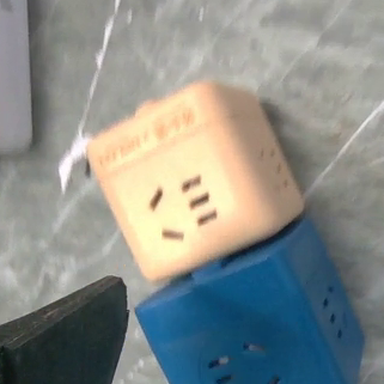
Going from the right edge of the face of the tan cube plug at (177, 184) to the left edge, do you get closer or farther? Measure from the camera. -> farther
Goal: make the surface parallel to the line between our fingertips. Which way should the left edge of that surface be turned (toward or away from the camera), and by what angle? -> turn it 9 degrees toward the camera
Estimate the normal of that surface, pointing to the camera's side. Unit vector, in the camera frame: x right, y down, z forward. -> (-0.36, 0.11, -0.93)
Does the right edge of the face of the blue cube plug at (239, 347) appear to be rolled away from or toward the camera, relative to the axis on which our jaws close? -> toward
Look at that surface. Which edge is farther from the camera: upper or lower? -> lower
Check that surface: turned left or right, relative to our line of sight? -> left
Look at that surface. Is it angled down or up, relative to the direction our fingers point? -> up
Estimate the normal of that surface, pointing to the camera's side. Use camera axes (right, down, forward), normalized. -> (-0.39, 0.11, -0.91)
